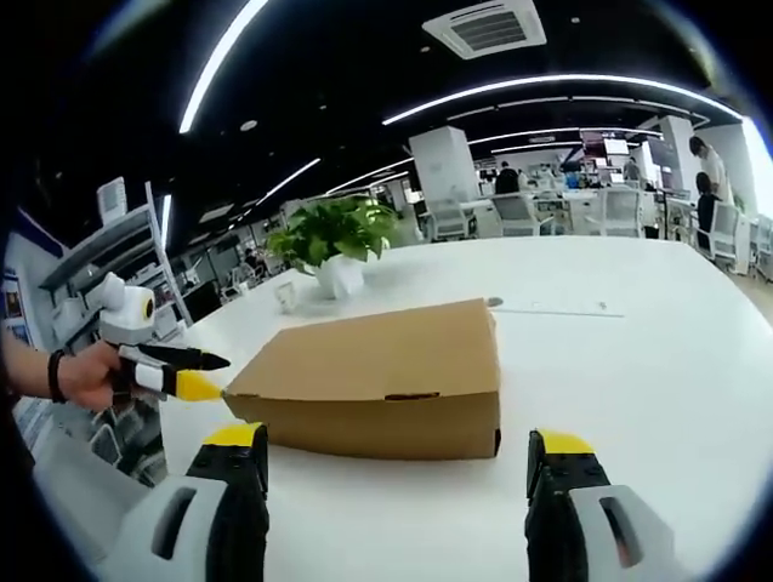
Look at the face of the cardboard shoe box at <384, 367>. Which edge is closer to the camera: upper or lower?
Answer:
The lower edge.
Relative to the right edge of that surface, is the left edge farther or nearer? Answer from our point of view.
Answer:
Farther.
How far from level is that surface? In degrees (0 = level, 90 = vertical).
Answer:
0 degrees.
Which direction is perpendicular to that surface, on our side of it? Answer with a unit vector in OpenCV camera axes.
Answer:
[-0.28, -0.91, -0.30]
